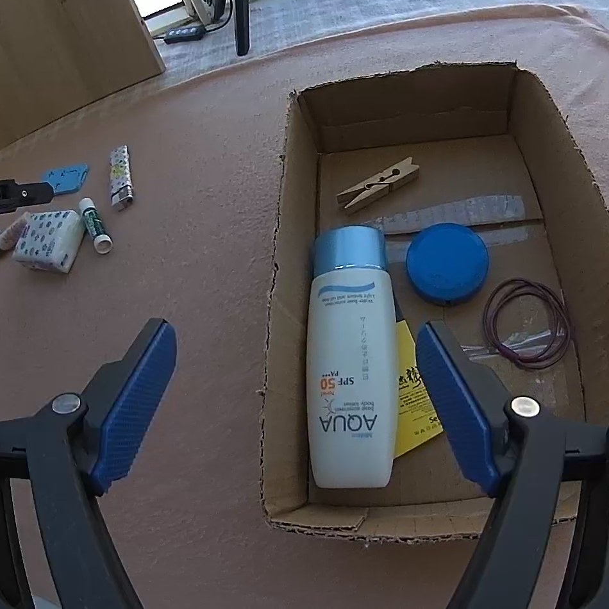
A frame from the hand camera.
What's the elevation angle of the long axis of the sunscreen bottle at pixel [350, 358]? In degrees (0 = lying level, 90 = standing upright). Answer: 0 deg
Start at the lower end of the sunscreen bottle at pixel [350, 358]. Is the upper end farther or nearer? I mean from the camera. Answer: farther
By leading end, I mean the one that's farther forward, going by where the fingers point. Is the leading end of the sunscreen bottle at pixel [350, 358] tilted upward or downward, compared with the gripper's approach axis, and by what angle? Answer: 41 deg upward
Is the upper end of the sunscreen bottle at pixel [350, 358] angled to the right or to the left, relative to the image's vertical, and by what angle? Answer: 1 deg to the left
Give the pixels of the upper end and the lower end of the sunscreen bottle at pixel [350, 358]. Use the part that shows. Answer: [346, 225] and [349, 488]
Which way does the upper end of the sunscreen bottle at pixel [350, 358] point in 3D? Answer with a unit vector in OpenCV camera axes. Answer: x=0.02, y=-0.93, z=0.37
